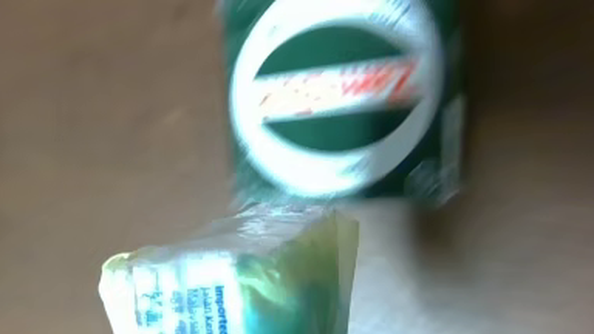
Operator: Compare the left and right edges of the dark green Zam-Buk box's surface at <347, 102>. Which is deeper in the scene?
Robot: the left edge
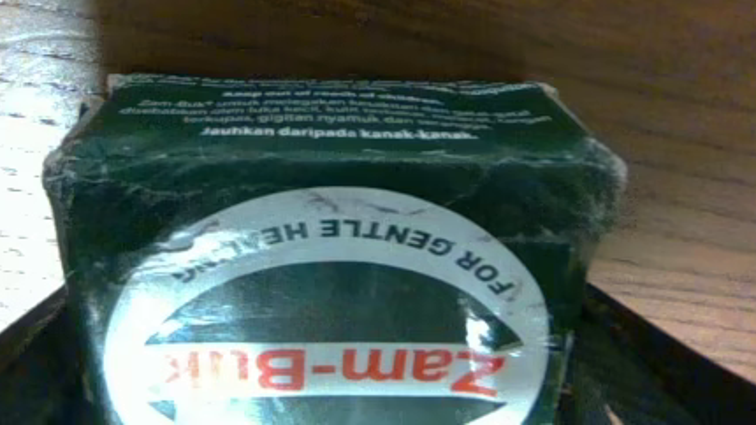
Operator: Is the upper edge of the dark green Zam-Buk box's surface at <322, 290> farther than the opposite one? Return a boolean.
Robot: false
